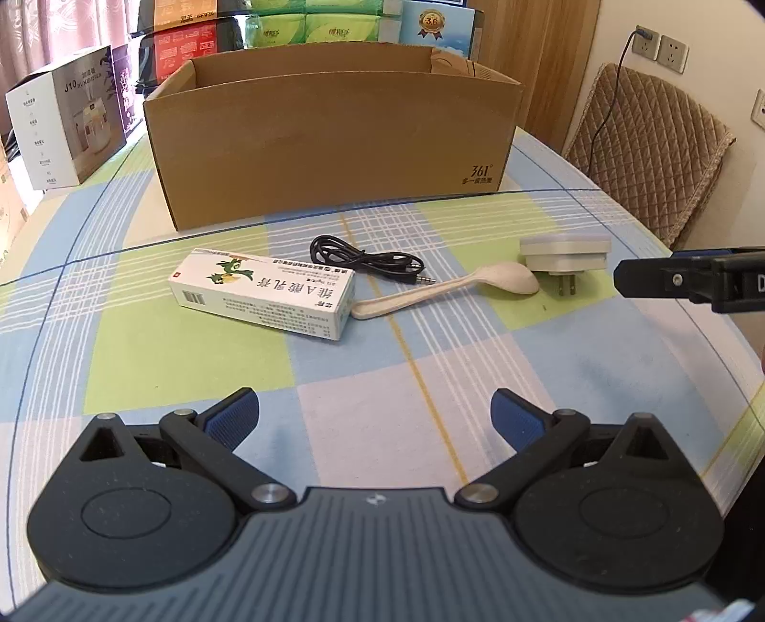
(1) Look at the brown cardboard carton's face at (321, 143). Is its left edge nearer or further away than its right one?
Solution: nearer
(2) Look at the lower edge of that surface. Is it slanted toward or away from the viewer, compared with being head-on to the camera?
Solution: away
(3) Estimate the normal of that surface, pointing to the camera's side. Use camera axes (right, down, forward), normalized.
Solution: [0.30, 0.76, -0.58]
